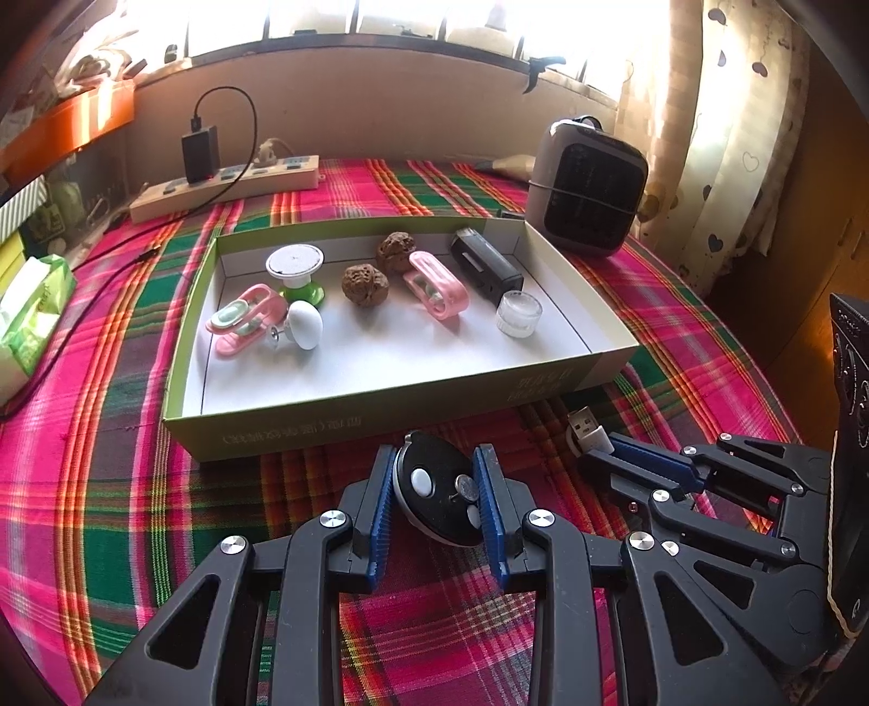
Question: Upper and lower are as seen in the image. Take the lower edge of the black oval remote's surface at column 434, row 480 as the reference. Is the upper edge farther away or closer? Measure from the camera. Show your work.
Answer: Normal (right, down, forward): (0.52, -0.64, -0.57)
Result: farther away

